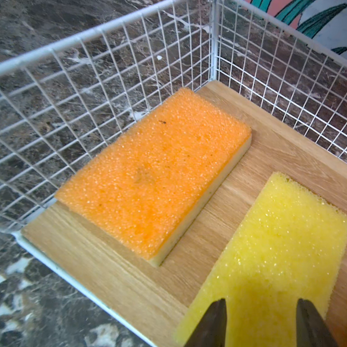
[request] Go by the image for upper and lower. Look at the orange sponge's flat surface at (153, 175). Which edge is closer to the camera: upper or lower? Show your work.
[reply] Normal (right, down, forward): (-0.13, -0.54, -0.83)
Result: Lower.
